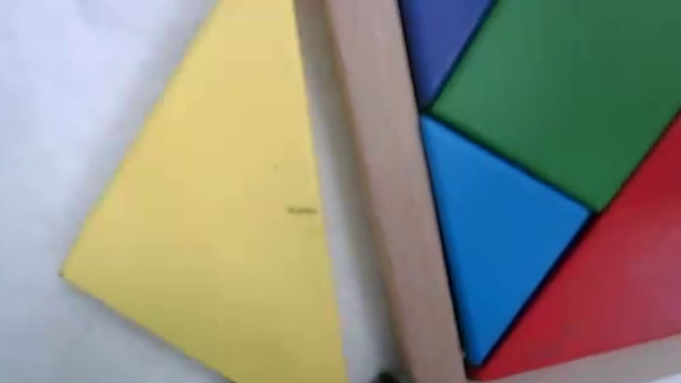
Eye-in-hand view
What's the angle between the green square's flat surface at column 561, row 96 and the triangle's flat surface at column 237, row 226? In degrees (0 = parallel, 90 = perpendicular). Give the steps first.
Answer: Normal (right, down, forward): x=0.08, y=0.19, z=-0.98
Other normal: x=0.10, y=0.17, z=-0.98
Result: 1 degree
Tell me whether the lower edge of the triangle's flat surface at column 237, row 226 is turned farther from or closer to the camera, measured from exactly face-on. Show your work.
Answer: Normal (right, down, forward): x=0.10, y=0.17, z=-0.98
Result: farther
